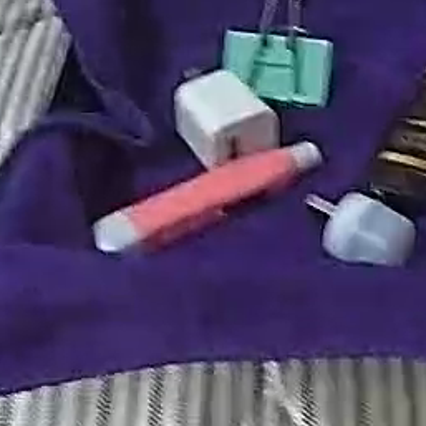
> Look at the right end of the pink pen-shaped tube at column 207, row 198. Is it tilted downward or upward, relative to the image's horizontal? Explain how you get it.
Ends: right column 317, row 150; left column 97, row 247
Result: Up
